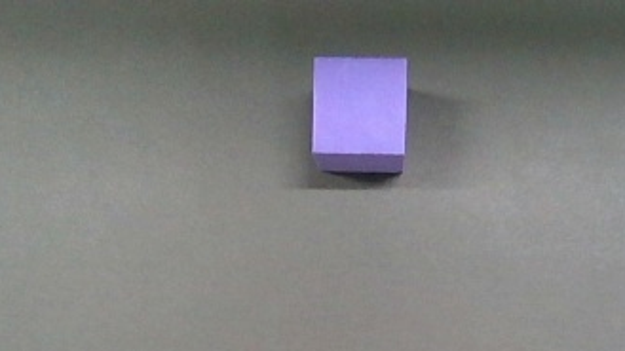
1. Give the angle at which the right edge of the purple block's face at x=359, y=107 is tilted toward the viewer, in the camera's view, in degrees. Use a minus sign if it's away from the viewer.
2
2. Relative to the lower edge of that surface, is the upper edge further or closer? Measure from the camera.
further
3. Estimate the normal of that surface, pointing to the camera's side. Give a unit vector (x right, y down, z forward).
x=-0.10, y=-0.20, z=-0.97
